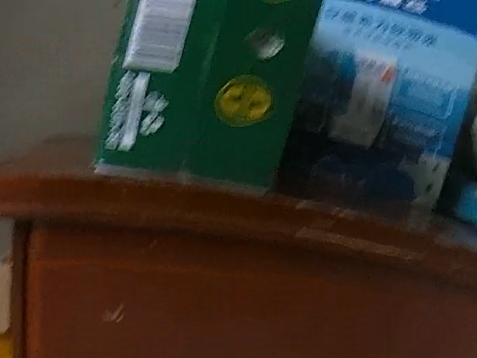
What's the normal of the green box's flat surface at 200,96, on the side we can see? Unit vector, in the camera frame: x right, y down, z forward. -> (0.13, 0.14, -0.98)
